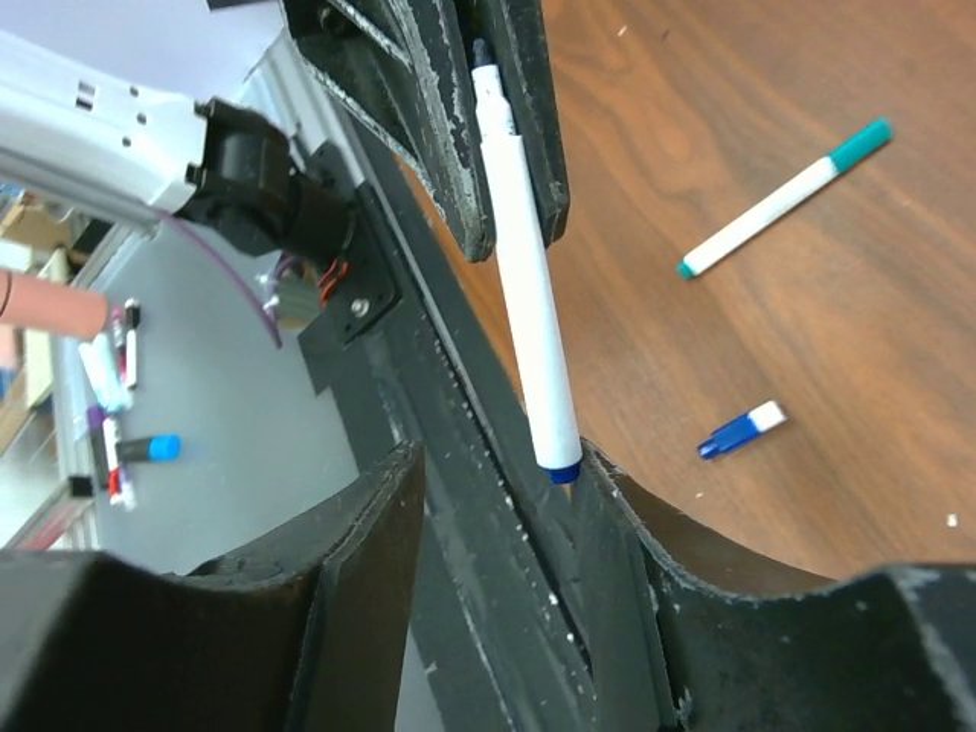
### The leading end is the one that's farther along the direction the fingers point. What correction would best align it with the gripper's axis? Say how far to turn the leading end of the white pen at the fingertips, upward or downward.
Turn it 57 degrees downward

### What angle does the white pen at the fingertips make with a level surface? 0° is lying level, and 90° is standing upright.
31 degrees

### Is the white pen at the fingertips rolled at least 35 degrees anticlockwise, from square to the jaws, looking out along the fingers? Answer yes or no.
No

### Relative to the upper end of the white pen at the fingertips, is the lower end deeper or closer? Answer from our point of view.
Deeper

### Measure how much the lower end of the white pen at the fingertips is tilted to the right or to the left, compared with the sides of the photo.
10 degrees to the right

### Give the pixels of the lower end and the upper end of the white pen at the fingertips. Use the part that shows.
563,483 and 482,38

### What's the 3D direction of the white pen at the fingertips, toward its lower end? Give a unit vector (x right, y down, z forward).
[0.20, 0.94, 0.27]

